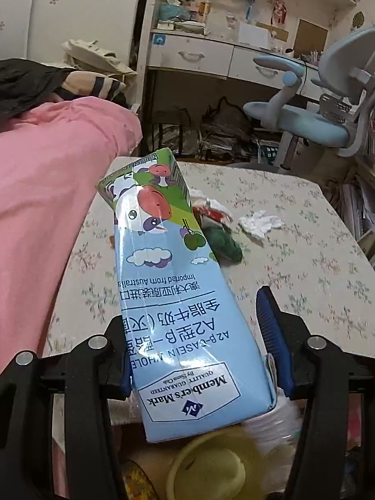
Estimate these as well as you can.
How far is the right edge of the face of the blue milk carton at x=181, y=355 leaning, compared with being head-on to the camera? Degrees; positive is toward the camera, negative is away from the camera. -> 5
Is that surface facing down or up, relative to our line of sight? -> Up
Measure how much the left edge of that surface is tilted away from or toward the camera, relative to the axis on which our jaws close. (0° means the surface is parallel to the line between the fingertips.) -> 1° away from the camera
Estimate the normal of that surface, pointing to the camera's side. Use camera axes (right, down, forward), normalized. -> [-0.06, -0.61, -0.79]
